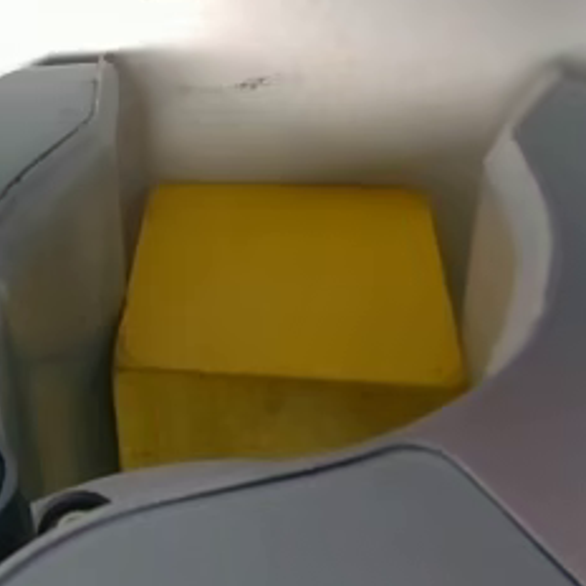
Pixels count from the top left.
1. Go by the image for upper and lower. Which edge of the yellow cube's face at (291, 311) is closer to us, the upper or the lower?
Lower
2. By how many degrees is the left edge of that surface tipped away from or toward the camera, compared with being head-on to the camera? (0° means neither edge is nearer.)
Toward by 5°
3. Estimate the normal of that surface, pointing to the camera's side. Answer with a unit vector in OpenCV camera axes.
(0.06, -0.69, -0.72)
